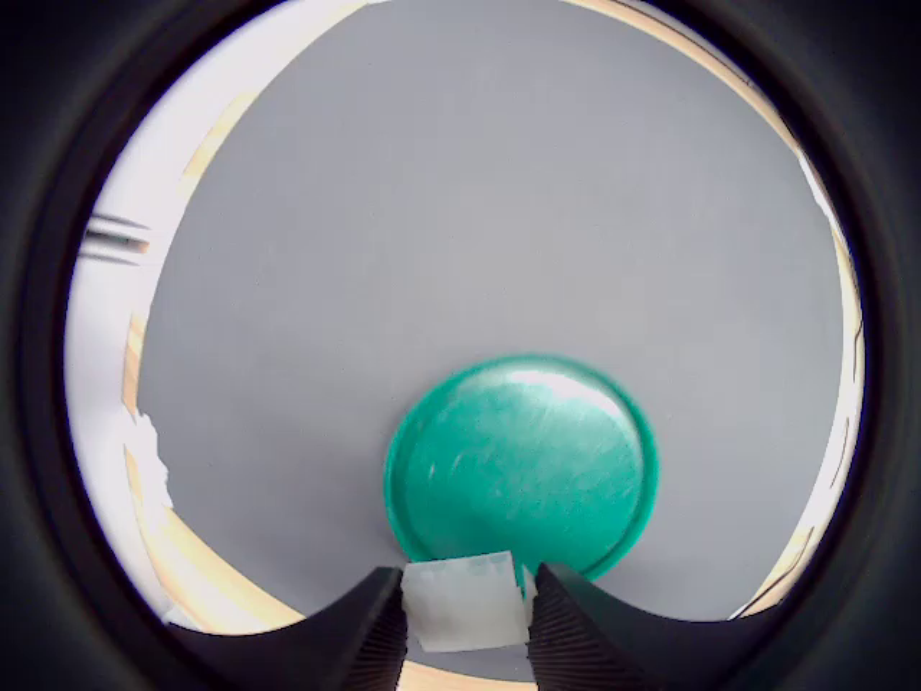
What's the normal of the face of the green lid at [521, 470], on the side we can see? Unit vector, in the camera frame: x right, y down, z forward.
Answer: x=-0.08, y=-0.04, z=-1.00
